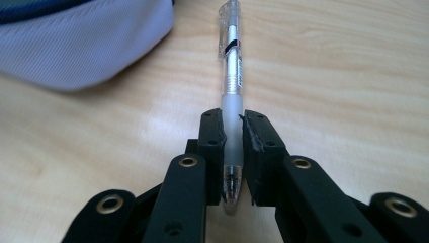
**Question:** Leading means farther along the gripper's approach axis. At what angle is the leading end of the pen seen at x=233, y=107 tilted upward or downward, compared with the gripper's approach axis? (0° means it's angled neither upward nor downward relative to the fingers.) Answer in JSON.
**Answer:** {"direction": "up", "degrees": 47}

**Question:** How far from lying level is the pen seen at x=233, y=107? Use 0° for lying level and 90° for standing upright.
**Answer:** 5 degrees

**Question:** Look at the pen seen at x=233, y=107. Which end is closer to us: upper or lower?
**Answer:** lower

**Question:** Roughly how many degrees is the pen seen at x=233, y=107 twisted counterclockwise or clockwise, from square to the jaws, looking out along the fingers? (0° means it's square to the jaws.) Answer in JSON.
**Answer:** {"direction": "none", "degrees": 0}

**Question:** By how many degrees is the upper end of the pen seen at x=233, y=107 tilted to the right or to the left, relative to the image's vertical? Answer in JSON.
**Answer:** {"direction": "left", "degrees": 2}

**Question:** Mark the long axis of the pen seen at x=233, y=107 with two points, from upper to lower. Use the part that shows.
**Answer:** x=228, y=0 and x=237, y=209

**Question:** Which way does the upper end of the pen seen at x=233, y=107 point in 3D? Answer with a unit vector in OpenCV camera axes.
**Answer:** [0.00, -0.91, 0.42]

